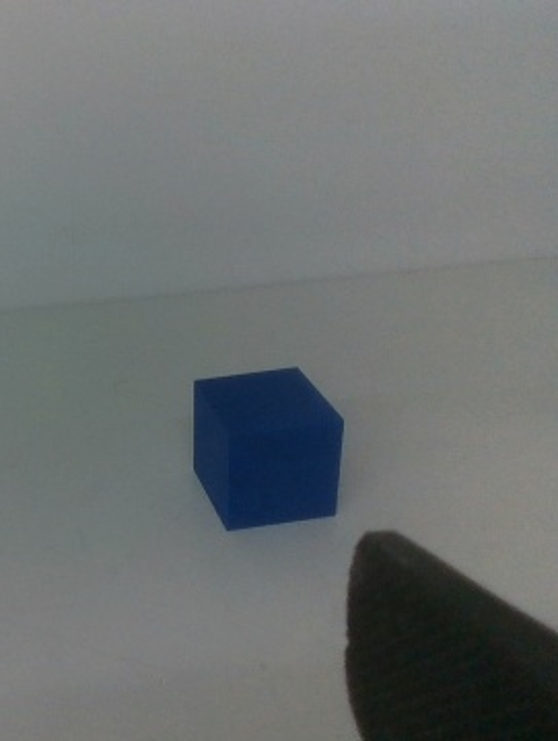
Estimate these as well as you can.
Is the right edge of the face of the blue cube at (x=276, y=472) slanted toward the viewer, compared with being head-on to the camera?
Nope.

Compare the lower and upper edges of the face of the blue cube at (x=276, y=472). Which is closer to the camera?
The upper edge.

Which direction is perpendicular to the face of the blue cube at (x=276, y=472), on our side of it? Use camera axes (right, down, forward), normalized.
x=0.32, y=0.50, z=-0.80

